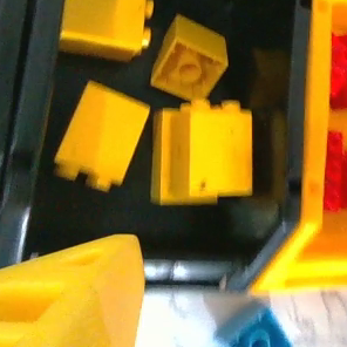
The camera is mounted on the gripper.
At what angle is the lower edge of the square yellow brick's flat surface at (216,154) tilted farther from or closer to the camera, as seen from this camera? Closer to the camera by 5°.
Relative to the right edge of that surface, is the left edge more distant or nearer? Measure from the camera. Nearer.
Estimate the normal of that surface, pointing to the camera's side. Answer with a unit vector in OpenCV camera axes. (0.26, -0.04, -0.97)
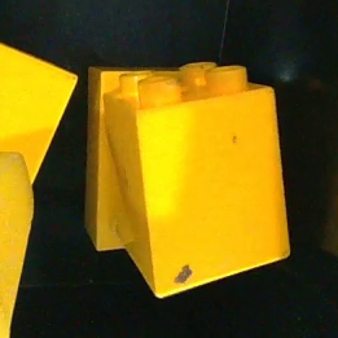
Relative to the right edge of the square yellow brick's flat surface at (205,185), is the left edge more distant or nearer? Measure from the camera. Nearer.
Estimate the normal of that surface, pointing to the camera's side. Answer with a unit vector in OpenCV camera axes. (0.30, 0.22, -0.93)
